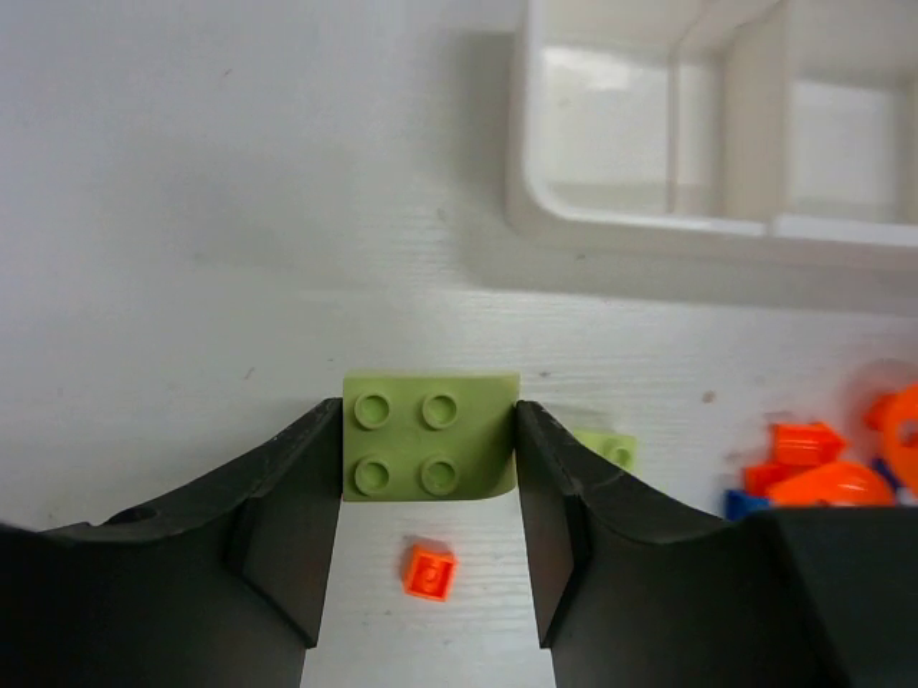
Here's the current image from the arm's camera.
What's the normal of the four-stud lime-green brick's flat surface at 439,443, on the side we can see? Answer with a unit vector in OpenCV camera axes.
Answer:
x=0.16, y=-0.06, z=-0.99
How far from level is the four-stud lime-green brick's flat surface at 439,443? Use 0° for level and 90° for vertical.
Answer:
2 degrees.
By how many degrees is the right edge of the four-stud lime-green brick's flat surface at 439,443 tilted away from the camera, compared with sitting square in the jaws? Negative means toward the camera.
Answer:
10
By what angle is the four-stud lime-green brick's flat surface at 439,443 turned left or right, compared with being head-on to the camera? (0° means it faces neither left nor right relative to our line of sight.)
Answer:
7 degrees right.
